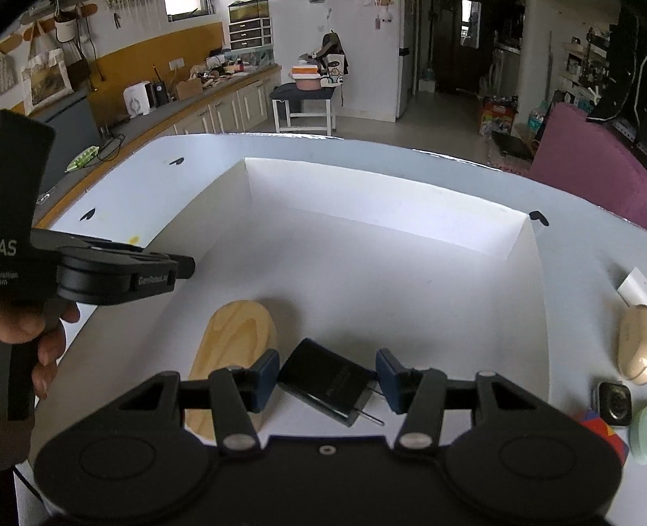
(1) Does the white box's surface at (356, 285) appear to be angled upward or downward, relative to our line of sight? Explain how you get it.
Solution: Normal (right, down, forward): [-0.06, -0.69, -0.72]
Result: Up
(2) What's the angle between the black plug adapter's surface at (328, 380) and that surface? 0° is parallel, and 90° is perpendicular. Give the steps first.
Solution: Normal (right, down, forward): [-0.06, -0.70, -0.71]
Other normal: [-0.06, -0.69, -0.72]
Result: 1 degree
